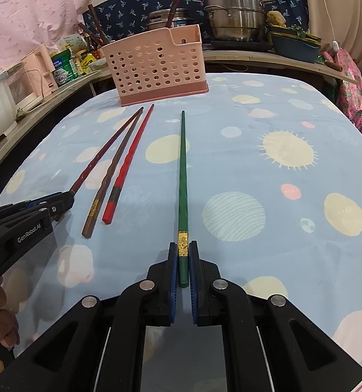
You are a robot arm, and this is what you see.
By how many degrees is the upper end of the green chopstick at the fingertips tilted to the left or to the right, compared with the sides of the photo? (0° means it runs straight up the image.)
0°
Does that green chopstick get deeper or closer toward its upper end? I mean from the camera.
Deeper
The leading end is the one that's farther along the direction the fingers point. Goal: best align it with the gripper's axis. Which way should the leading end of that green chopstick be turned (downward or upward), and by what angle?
Turn it 36° down
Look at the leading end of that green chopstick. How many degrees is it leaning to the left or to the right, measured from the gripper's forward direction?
0°
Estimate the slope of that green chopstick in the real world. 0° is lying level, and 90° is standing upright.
1°
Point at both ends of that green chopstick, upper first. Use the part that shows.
183,110 and 183,287
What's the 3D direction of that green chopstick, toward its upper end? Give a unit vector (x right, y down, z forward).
[0.01, -0.76, 0.65]
